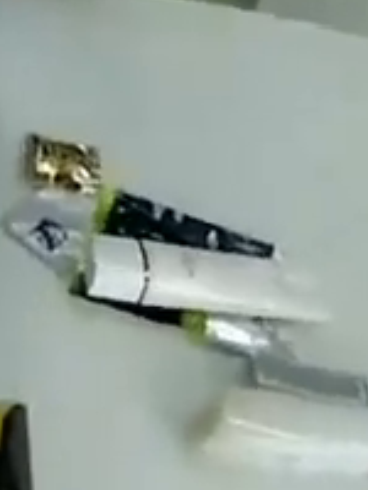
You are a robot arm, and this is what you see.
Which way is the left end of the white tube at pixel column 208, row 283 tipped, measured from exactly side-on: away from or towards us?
towards us

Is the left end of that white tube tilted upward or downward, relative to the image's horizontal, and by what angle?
upward by 8 deg

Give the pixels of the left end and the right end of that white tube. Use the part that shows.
column 89, row 263 and column 329, row 299

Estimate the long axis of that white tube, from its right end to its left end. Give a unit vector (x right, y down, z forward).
[-0.88, -0.17, -0.45]

